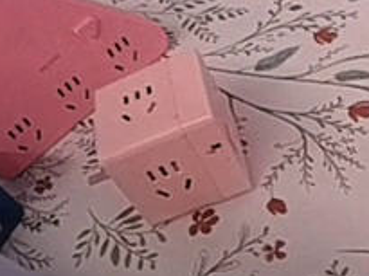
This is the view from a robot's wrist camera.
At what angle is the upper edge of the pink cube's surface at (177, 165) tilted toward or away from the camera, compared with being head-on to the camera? toward the camera by 45 degrees
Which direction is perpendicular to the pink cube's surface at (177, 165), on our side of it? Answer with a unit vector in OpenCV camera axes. x=0.12, y=0.67, z=-0.73
